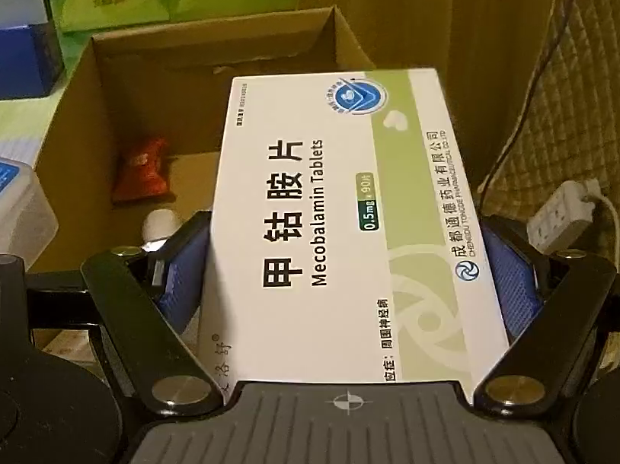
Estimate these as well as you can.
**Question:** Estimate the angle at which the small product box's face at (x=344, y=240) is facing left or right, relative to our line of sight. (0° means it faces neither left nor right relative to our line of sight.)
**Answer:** 2 degrees left

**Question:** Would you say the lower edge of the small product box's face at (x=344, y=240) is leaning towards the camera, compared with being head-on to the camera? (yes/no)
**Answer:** yes

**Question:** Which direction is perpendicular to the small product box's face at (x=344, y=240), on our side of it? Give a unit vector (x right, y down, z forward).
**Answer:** x=-0.07, y=-0.60, z=-0.80

